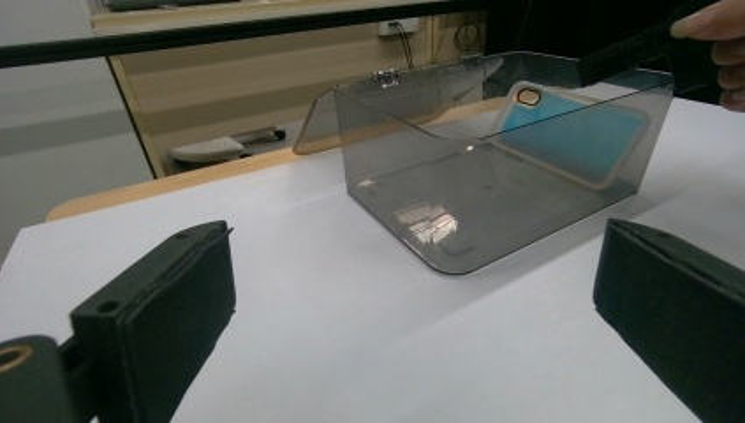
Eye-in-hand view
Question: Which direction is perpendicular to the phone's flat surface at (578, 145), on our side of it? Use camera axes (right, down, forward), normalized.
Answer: x=0.49, y=0.44, z=-0.75

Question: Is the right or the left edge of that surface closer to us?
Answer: left

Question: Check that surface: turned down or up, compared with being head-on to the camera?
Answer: down

